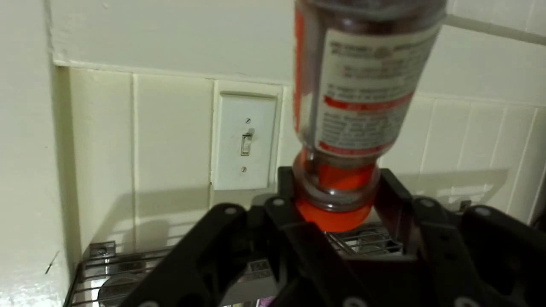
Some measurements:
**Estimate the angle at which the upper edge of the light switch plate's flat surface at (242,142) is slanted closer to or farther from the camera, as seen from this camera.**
14° closer to the camera

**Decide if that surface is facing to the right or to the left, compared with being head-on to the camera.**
To the right

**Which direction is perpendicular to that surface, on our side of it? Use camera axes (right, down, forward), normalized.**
x=0.37, y=0.27, z=-0.89

